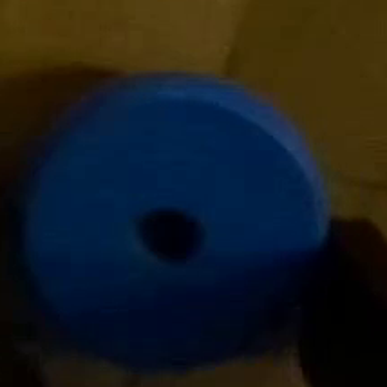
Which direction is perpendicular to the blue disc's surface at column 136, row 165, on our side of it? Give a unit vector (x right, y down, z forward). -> x=0.02, y=0.28, z=-0.96
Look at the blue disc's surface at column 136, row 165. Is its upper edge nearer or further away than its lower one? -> nearer
